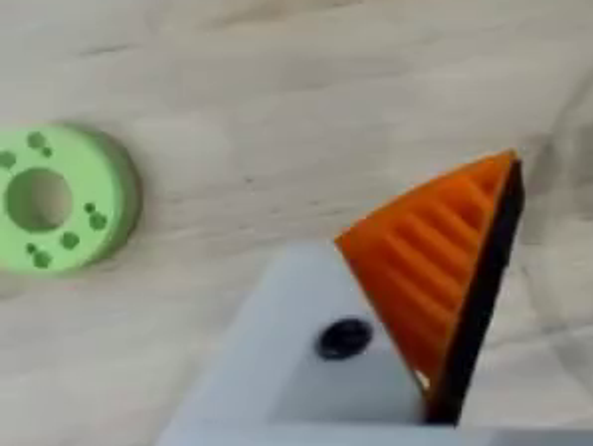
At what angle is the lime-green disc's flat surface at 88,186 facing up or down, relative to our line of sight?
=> down by 3 degrees
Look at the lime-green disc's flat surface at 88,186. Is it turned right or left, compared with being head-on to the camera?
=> left
